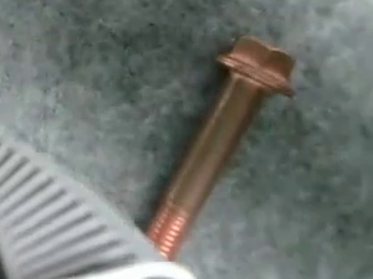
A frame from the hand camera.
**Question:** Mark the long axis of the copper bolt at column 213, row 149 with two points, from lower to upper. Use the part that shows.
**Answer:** column 154, row 249 and column 274, row 46

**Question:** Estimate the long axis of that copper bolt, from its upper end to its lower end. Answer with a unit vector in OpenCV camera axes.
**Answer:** x=-0.49, y=0.86, z=0.13

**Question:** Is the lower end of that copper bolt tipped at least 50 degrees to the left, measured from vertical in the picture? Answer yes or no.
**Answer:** No

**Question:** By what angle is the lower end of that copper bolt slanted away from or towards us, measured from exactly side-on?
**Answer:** 7 degrees away

